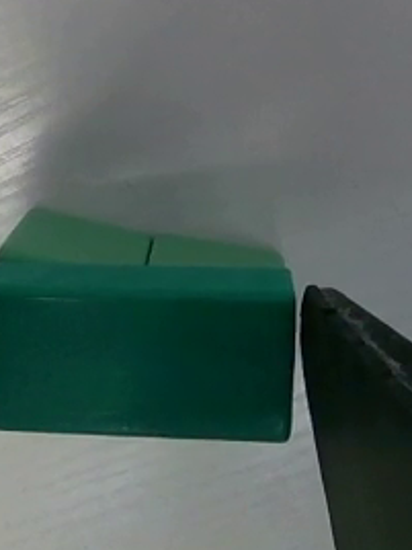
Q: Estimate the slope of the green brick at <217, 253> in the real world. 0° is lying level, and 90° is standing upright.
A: 11 degrees
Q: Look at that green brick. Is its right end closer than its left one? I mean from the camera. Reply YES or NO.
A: NO
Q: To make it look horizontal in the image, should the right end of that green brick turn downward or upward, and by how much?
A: turn it 5 degrees upward
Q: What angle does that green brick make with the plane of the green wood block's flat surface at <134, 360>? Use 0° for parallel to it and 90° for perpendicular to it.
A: 10 degrees
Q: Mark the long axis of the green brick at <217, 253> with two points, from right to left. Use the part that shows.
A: <284, 259> and <150, 248>
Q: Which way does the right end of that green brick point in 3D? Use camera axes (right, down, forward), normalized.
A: (0.97, 0.07, 0.21)
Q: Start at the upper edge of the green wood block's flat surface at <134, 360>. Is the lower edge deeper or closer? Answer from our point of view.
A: deeper
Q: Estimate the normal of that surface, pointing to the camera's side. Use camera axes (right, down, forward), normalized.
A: (0.00, 0.34, -0.94)
